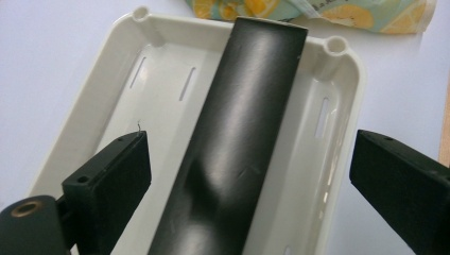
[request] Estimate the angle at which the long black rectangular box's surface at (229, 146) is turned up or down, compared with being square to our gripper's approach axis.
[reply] up by 32°
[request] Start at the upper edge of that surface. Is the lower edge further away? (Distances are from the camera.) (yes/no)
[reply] no
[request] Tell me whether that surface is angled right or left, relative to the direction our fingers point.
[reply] left
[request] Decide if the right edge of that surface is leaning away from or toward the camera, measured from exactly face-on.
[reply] toward
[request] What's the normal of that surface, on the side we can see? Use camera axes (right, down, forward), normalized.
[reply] [-0.17, -0.25, -0.95]
